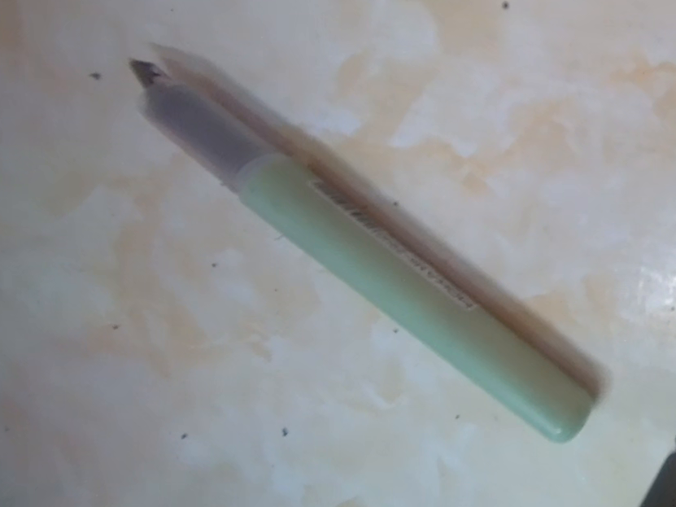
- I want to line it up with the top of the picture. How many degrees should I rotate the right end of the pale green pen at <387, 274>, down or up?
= turn it up by 39°
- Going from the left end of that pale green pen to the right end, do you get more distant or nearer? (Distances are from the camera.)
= nearer
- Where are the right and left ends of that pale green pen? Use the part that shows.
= <578, 429> and <128, 64>
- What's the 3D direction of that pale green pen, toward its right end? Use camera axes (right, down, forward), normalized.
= [0.61, 0.60, -0.52]
